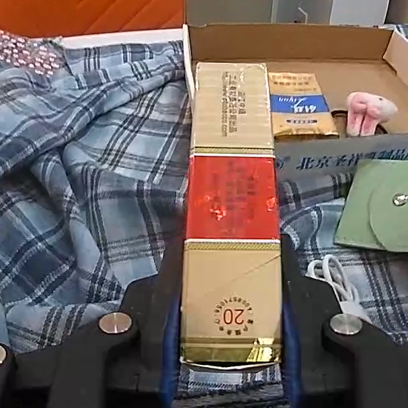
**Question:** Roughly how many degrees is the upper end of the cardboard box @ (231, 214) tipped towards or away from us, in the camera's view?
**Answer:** Away by 26°.

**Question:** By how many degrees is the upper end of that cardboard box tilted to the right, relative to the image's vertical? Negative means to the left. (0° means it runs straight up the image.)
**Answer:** -1

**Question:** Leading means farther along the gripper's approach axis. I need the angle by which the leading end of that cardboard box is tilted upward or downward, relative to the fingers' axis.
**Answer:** Up by 42°.

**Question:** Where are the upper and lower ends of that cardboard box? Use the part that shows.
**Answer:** (229, 61) and (233, 365)

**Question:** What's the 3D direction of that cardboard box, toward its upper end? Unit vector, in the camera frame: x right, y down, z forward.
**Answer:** (0.02, -0.91, 0.40)

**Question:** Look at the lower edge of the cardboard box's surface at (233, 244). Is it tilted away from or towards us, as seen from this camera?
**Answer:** Towards.

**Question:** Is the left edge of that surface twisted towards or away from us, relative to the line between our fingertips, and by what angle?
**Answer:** 0°.

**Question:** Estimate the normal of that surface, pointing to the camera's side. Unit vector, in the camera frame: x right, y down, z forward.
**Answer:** (-0.04, -0.40, -0.92)

